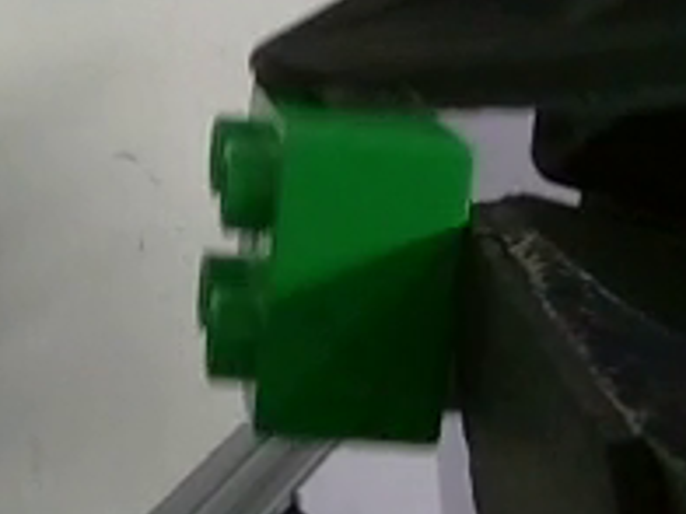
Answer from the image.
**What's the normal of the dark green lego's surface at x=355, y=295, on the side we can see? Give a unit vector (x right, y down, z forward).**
(0.12, 0.26, -0.96)

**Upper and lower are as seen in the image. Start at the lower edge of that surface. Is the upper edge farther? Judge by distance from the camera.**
Nope.

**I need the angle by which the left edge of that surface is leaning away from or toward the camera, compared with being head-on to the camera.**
Toward by 8°.

